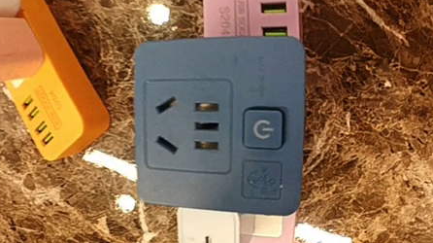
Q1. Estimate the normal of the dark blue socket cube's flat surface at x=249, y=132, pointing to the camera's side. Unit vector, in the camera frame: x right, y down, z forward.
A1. (-0.27, 0.12, -0.96)

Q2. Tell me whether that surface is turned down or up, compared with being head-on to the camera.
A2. Down.

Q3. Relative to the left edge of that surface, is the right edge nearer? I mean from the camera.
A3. Yes.

